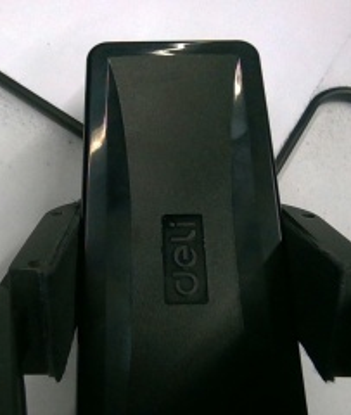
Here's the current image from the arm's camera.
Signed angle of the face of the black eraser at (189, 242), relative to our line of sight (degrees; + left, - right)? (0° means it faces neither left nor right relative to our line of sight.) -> -9
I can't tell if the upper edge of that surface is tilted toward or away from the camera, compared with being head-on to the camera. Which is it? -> away
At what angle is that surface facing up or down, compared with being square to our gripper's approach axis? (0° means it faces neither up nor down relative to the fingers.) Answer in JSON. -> {"direction": "up", "degrees": 35}
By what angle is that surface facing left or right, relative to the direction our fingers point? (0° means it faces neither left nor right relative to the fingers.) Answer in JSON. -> {"direction": "right", "degrees": 3}
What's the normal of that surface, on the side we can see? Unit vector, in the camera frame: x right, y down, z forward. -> x=0.11, y=-0.30, z=-0.95
